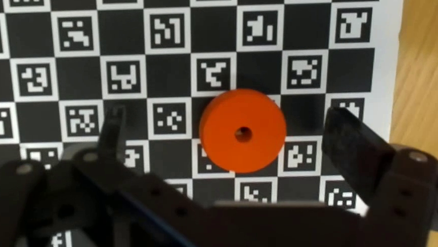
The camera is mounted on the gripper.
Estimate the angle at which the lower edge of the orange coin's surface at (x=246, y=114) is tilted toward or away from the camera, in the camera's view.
20 deg away
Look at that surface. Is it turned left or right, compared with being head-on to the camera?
Right
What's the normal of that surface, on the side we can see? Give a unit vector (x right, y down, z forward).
x=0.15, y=0.35, z=-0.92
